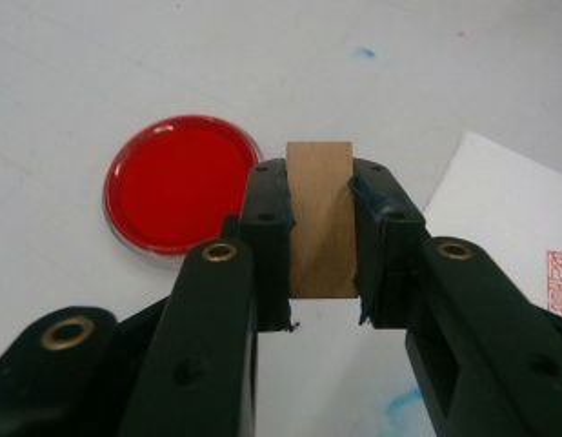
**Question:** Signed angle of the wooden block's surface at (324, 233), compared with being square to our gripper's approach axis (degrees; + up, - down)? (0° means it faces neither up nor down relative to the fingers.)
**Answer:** 18

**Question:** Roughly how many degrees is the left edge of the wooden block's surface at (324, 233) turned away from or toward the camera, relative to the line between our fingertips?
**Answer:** 0 degrees

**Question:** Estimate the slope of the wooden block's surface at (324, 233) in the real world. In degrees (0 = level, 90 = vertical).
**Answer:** 23 degrees

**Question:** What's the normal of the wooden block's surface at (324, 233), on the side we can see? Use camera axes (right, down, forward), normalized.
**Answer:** (-0.03, -0.01, -1.00)

